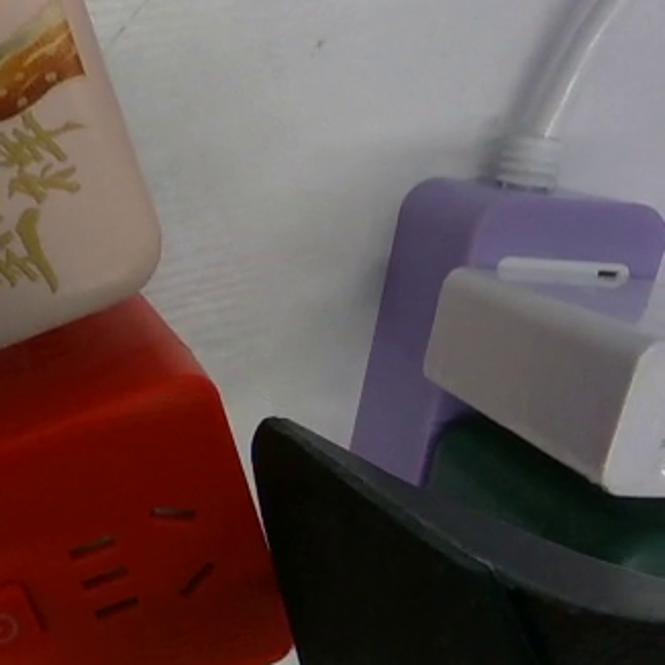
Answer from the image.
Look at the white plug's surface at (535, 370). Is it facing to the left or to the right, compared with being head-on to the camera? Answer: Left.
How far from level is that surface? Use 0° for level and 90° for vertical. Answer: 89°.
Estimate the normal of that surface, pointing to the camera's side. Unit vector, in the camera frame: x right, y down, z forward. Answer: x=-0.89, y=-0.09, z=-0.45
